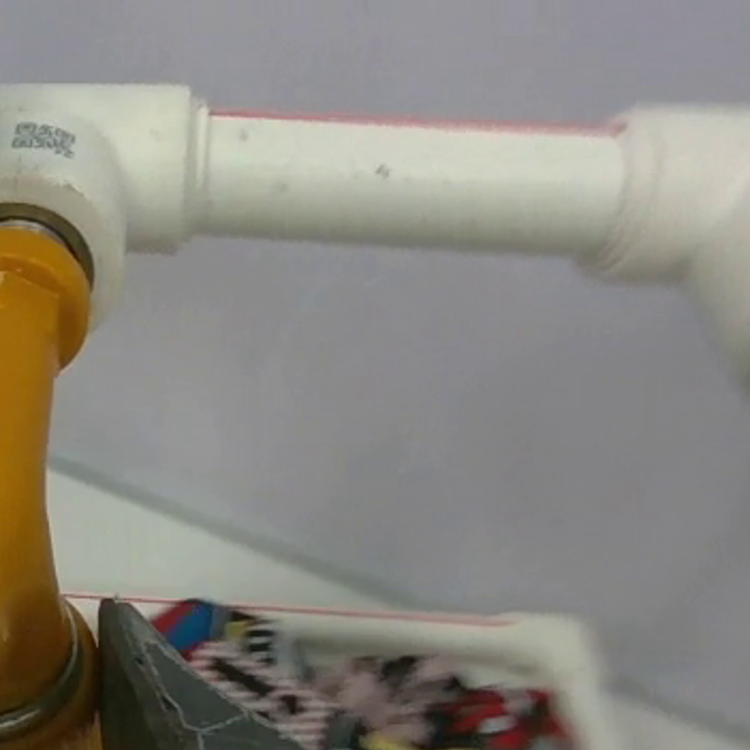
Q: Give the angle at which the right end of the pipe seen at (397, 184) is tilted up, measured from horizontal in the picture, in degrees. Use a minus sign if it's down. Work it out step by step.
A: Ends: right (622, 195); left (201, 174)
Result: -3
